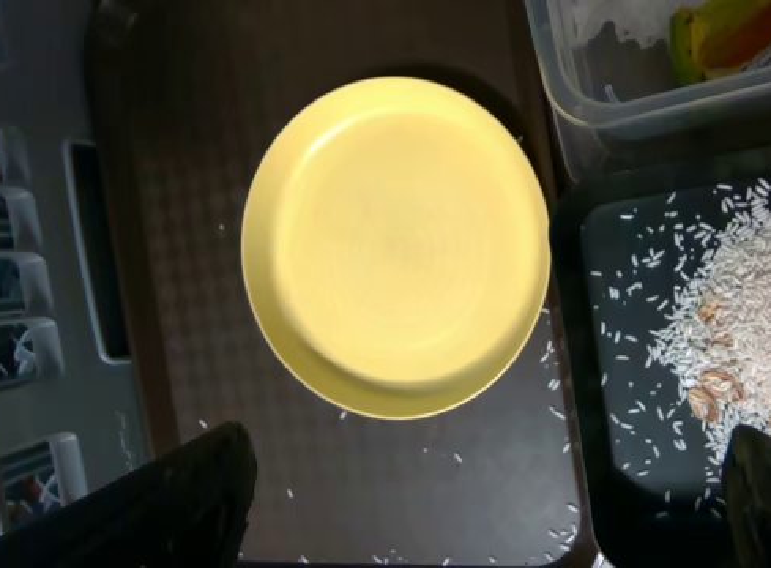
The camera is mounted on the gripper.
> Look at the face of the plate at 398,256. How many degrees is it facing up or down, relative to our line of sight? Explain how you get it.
Normal (right, down, forward): x=-0.46, y=0.07, z=-0.88
Result: 1° down.
